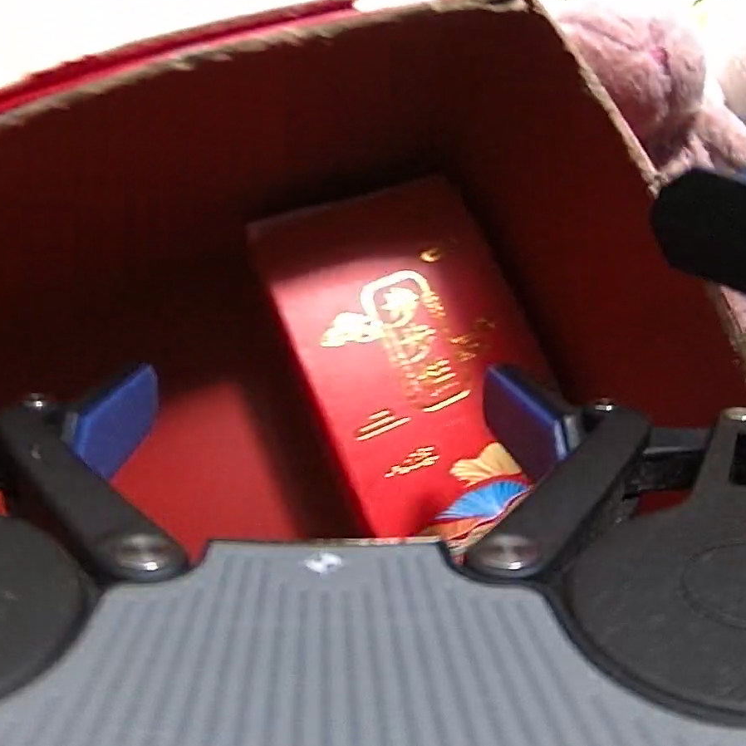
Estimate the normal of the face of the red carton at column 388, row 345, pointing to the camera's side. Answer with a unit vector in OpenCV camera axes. x=0.19, y=-0.20, z=-0.96
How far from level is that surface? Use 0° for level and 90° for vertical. 0 degrees.
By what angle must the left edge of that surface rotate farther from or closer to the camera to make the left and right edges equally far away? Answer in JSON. {"turn": "farther", "degrees": 12}
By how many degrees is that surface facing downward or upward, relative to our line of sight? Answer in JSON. {"direction": "up", "degrees": 14}
